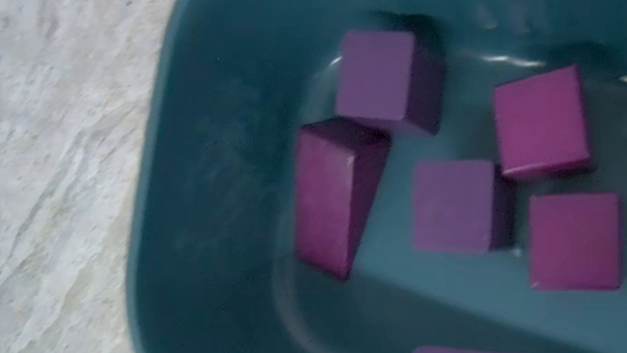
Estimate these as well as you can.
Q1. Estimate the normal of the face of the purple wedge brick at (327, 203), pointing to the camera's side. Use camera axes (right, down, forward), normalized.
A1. (-0.66, 0.09, -0.75)

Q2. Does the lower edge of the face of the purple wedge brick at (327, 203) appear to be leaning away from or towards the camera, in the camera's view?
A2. Away.

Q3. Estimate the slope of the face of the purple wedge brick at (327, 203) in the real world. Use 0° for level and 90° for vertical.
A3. 12°.

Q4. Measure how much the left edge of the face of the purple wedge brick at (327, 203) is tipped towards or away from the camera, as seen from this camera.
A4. 40° away.

